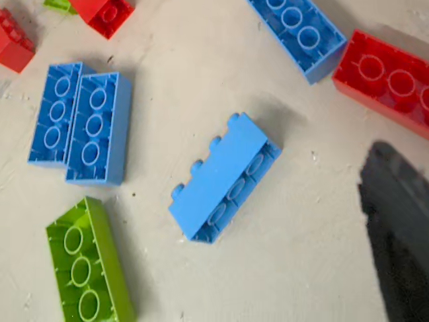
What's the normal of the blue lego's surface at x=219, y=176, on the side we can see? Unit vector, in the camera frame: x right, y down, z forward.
(-0.37, -0.16, -0.92)
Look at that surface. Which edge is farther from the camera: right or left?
Left
